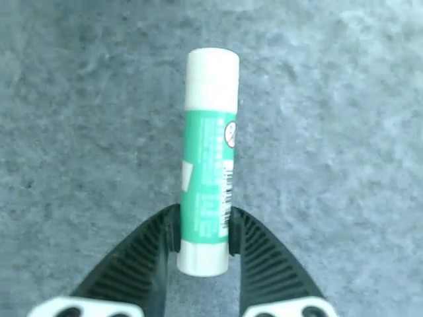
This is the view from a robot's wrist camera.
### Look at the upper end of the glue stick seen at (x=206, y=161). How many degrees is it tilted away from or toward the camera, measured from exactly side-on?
3° toward the camera.

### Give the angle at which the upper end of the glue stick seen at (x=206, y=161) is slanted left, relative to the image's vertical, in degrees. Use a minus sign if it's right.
-4

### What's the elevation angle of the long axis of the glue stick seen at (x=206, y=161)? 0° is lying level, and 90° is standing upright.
1°.

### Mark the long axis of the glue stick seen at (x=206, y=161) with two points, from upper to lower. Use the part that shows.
(x=213, y=47) and (x=198, y=276)

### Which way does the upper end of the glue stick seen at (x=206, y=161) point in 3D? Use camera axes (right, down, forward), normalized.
[0.06, -1.00, -0.04]

